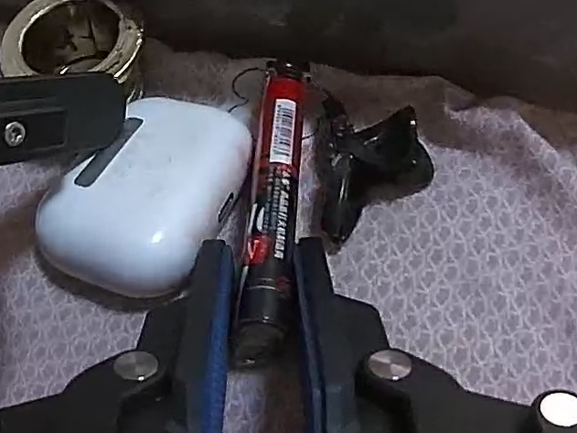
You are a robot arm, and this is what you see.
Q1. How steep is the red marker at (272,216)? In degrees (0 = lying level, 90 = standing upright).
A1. 6 degrees

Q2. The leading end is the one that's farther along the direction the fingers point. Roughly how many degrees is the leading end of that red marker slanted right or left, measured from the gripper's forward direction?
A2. right by 7 degrees

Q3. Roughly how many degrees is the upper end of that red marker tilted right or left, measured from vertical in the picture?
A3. right by 6 degrees

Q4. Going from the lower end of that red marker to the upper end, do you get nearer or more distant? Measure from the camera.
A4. more distant

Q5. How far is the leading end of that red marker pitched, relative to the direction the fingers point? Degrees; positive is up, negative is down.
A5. 33

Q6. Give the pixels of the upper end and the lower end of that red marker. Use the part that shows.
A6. (288,63) and (255,369)

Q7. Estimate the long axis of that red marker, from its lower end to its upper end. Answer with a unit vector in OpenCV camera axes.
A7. (0.07, -0.85, 0.52)

